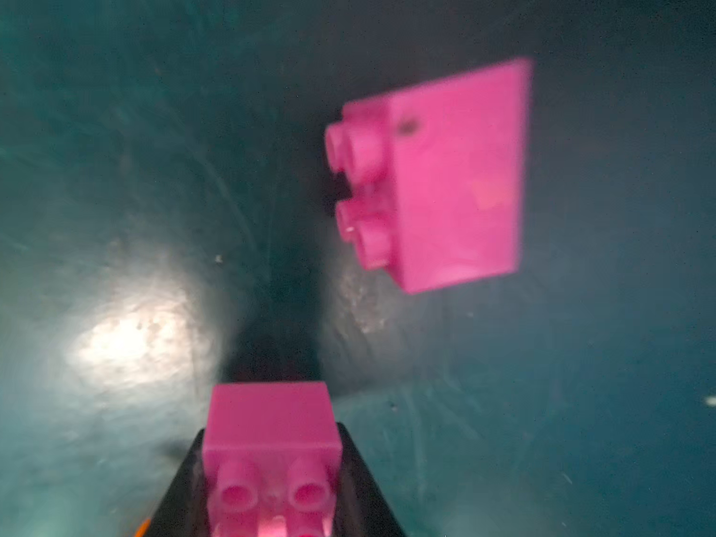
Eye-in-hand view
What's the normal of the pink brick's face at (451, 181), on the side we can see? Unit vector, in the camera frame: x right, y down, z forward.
x=0.28, y=0.35, z=-0.89
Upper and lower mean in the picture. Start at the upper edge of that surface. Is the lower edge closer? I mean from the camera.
no
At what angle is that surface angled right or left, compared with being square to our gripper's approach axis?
0°
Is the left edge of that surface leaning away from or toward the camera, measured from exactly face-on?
toward the camera
